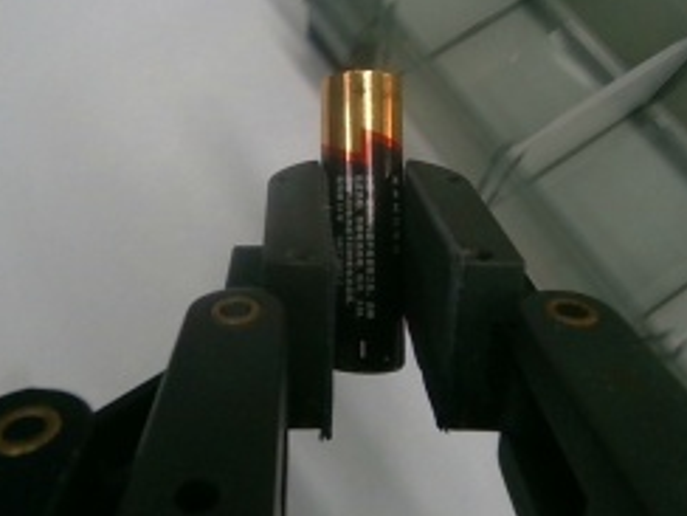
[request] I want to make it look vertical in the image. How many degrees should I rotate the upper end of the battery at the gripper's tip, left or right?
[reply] turn it 2 degrees right
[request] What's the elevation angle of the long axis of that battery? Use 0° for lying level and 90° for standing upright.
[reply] 10 degrees
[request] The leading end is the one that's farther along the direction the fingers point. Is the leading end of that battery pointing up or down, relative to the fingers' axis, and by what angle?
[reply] 63 degrees up
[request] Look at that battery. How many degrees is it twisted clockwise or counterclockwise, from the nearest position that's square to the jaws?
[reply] 2 degrees counterclockwise
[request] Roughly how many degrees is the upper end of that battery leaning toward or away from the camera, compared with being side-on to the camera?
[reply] 7 degrees away from the camera
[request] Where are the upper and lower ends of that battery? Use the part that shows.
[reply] (362, 70) and (373, 370)
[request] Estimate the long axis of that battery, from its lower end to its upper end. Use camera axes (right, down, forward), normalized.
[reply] (-0.03, -1.00, 0.05)
